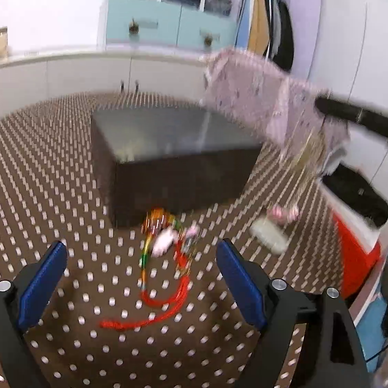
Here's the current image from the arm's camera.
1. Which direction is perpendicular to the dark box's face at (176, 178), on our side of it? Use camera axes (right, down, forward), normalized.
x=0.52, y=0.65, z=-0.56
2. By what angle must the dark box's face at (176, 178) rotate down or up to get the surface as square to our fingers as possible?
Turn it 26° up
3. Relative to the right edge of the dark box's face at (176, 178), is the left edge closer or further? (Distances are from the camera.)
Closer
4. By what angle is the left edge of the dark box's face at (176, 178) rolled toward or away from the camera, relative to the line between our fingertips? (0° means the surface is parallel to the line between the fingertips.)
21° toward
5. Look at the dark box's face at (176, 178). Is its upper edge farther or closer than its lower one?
Closer
